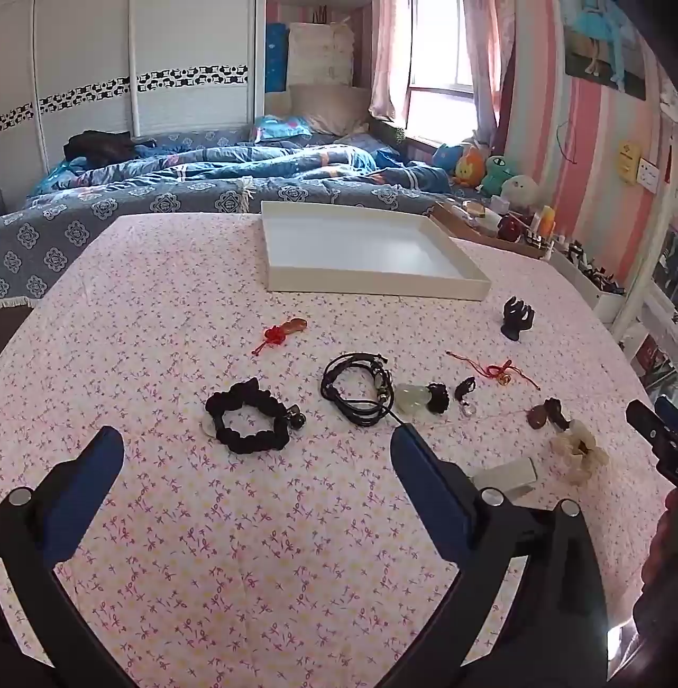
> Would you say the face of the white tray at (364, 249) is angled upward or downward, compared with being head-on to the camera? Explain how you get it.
Normal (right, down, forward): (0.20, -0.71, -0.68)
Result: up
